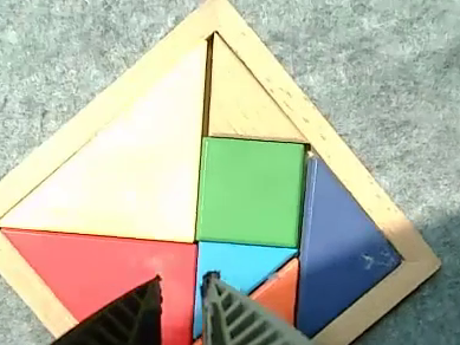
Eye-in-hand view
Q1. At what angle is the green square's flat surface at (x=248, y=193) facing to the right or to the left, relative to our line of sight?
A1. 6 degrees right.

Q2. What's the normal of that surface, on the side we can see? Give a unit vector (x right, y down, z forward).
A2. [0.07, -0.03, -1.00]

